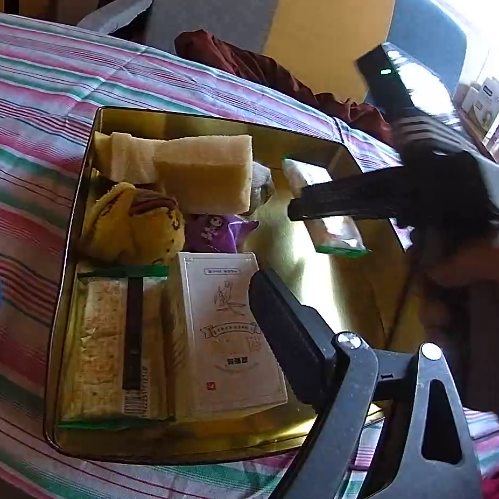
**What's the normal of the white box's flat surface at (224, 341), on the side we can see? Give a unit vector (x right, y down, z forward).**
x=0.33, y=-0.59, z=-0.74

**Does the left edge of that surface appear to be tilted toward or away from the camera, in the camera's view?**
toward

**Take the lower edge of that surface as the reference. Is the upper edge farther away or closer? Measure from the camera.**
farther away

